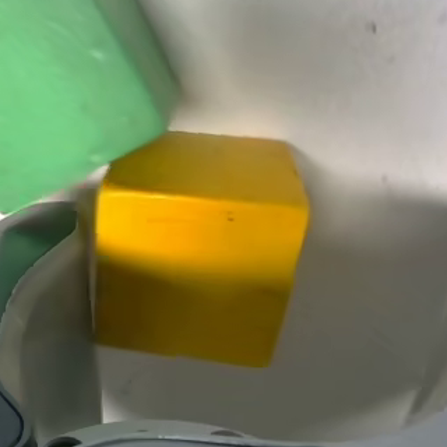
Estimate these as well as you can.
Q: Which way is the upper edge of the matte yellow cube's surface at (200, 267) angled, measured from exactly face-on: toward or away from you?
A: Toward
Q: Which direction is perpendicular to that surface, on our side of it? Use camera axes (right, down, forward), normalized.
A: [0.02, 0.33, -0.94]
